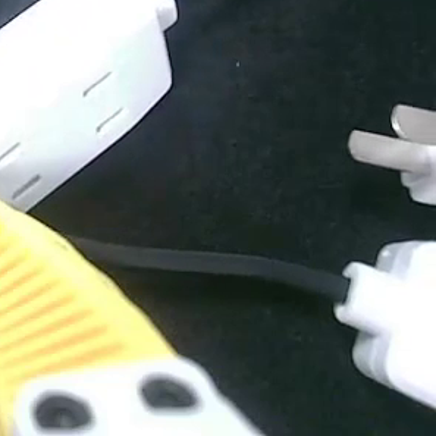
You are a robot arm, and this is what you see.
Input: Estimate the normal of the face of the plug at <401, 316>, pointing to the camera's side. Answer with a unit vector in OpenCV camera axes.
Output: (-0.01, -0.18, -0.98)
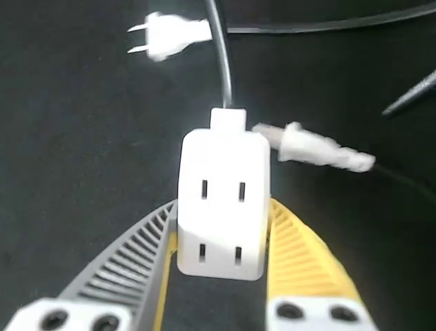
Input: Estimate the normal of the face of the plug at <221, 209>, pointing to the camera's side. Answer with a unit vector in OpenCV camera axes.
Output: (-0.07, 0.06, -1.00)
